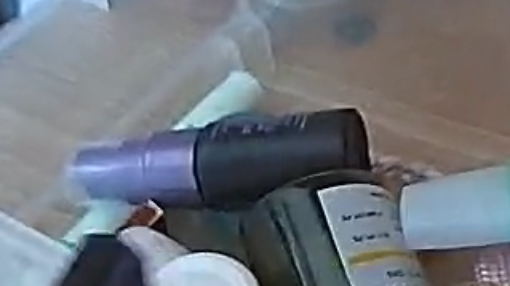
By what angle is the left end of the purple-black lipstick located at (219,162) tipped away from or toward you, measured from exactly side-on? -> away from me by 28°
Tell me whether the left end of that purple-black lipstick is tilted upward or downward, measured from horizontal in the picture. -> downward
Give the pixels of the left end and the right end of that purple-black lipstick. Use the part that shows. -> (70,183) and (369,138)
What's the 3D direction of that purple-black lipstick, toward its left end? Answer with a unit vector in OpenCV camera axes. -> x=-0.89, y=0.15, z=0.42
